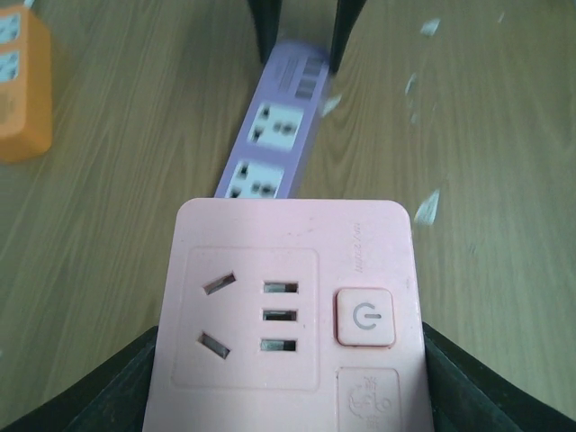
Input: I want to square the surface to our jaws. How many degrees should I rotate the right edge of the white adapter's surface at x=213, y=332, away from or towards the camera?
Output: turn it away from the camera by 3°
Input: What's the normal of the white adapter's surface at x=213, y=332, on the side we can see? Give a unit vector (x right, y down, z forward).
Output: x=-0.06, y=-0.40, z=-0.92
